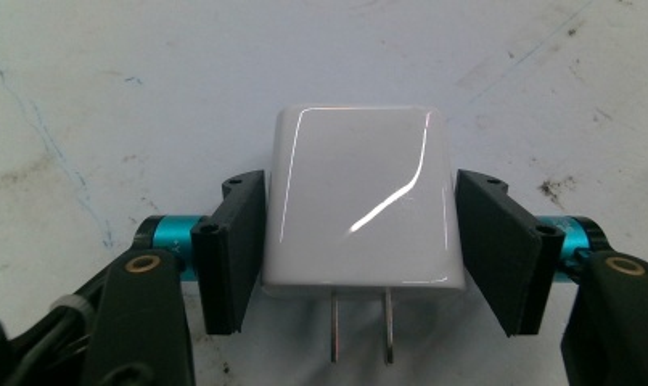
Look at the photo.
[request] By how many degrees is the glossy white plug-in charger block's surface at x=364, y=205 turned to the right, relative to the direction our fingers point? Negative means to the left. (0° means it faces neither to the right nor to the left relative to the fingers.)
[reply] 0
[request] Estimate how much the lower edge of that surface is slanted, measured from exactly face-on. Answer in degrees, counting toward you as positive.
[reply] 22
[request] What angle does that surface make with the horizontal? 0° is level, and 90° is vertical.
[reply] 0 deg
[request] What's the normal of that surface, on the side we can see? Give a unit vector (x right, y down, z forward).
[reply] [-0.02, -0.40, -0.92]
